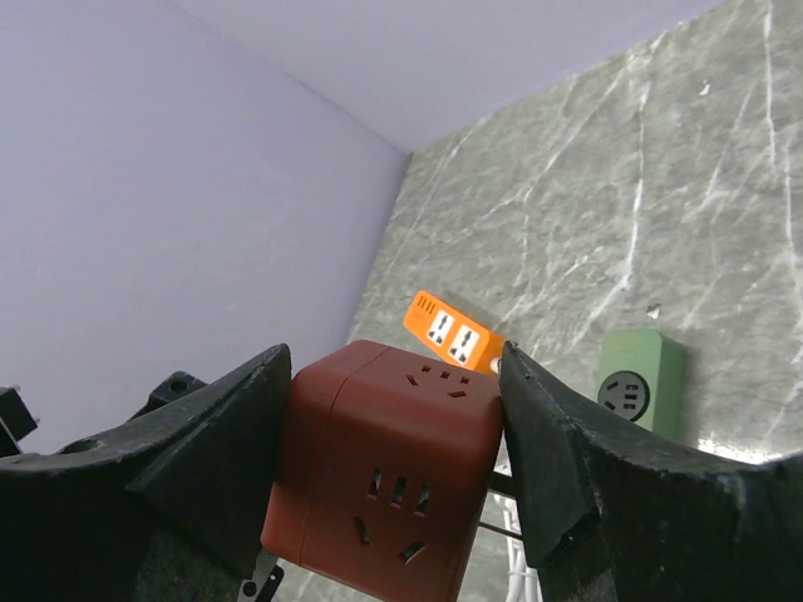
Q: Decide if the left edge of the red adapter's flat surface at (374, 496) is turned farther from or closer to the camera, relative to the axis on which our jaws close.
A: Farther from the camera
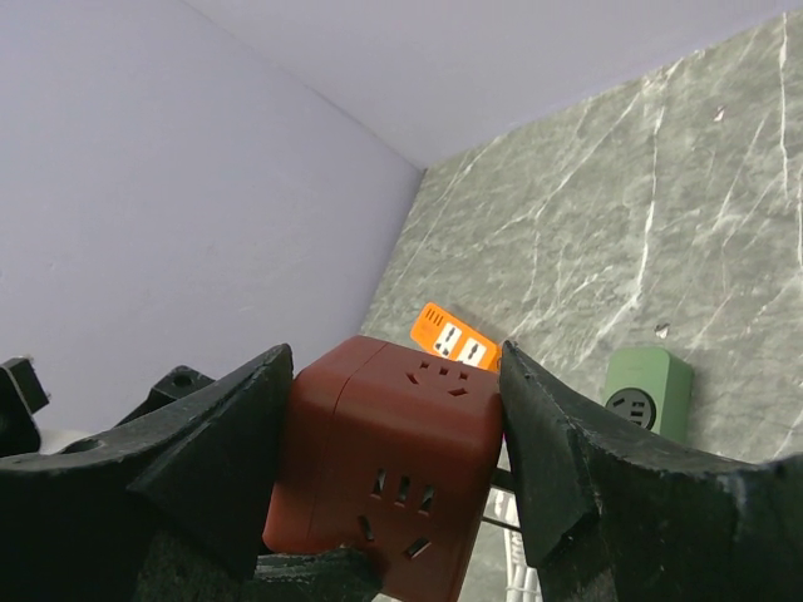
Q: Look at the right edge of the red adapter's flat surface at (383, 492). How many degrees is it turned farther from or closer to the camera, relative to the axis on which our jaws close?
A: Closer to the camera by 12 deg
